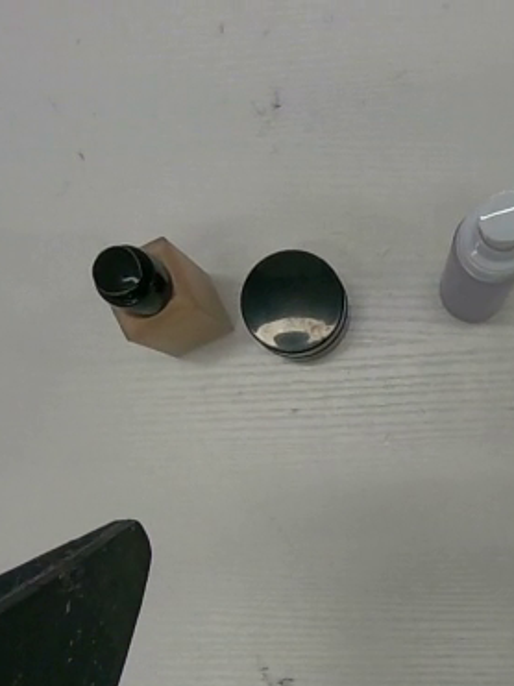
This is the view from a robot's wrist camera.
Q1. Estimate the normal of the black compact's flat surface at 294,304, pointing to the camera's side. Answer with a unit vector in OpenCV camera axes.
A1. x=-0.19, y=-0.11, z=-0.98

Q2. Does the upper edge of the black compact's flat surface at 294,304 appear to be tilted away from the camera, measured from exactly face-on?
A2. Yes

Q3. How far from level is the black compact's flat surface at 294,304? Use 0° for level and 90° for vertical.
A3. 1 degree

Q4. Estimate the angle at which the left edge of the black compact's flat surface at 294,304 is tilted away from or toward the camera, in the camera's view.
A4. 8 degrees away from the camera

